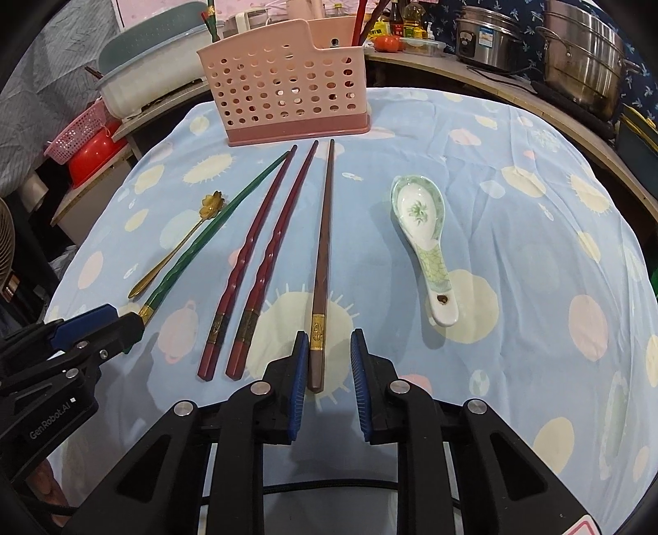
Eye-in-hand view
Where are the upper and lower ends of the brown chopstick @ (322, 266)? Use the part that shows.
(332, 139) and (314, 393)
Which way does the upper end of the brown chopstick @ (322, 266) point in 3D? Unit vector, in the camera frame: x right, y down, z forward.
x=0.04, y=-0.80, z=0.59
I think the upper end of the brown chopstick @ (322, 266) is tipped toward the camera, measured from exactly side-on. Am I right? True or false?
False.
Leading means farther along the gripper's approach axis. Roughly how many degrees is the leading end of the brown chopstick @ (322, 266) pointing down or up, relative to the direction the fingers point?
41° up.
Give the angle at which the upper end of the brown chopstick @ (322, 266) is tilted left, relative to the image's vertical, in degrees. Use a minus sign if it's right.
-4
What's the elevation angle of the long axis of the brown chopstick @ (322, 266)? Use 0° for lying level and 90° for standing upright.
0°.
